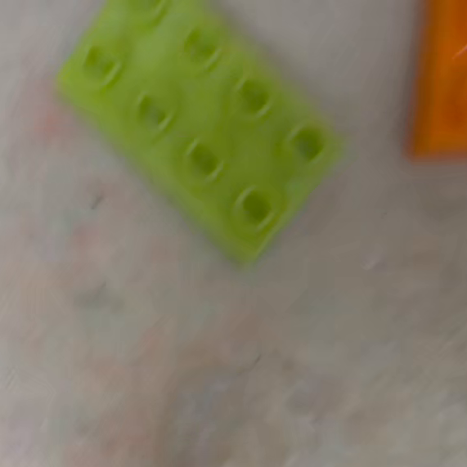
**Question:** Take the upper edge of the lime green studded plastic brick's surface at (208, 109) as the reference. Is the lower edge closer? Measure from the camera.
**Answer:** yes

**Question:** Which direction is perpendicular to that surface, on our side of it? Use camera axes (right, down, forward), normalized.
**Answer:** (0.19, -0.14, -0.97)

